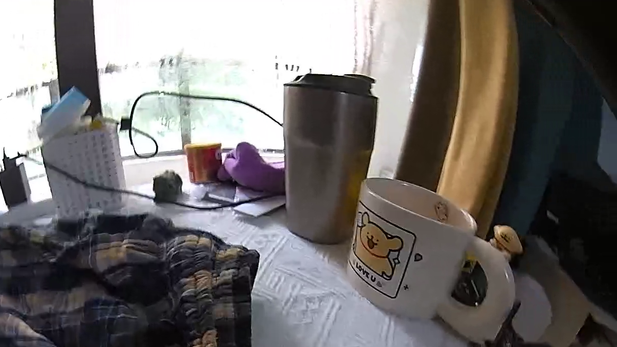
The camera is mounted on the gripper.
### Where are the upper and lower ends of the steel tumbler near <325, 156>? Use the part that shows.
<327, 70> and <316, 243>

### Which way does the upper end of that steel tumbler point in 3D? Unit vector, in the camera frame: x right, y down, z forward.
(0.09, -0.96, -0.27)

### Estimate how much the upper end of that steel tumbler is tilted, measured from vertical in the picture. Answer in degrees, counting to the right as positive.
4

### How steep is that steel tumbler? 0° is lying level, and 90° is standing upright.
87 degrees

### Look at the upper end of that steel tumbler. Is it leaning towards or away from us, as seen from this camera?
towards

